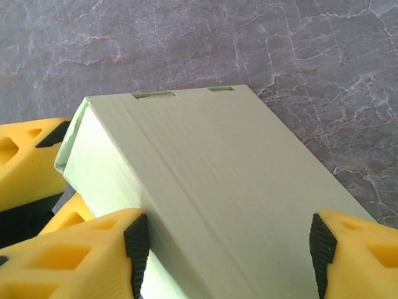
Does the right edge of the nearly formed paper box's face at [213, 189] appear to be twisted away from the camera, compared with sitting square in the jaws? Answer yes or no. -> yes
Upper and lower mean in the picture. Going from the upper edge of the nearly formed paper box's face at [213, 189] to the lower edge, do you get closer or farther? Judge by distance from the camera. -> closer
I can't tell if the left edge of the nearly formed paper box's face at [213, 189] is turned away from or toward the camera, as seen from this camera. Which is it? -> toward
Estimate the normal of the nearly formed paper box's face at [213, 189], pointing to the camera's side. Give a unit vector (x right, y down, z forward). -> (0.46, -0.61, -0.64)
